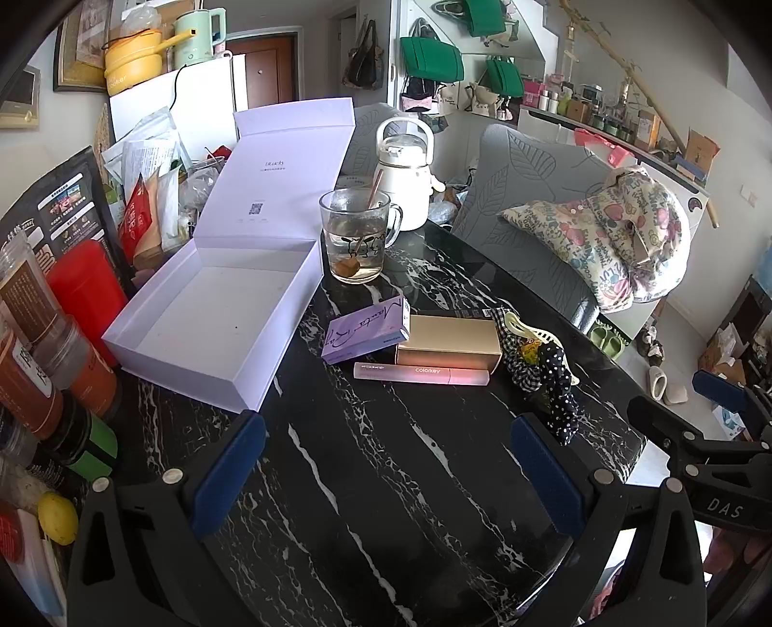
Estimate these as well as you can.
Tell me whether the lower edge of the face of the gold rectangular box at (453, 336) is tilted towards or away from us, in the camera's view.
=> towards us
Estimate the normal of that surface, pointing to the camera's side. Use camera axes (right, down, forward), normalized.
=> x=0.01, y=-0.69, z=-0.72
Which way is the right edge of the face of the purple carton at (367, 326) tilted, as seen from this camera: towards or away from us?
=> towards us
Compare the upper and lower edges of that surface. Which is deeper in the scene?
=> the upper edge
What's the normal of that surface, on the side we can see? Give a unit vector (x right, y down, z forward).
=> x=-0.47, y=-0.66, z=-0.59
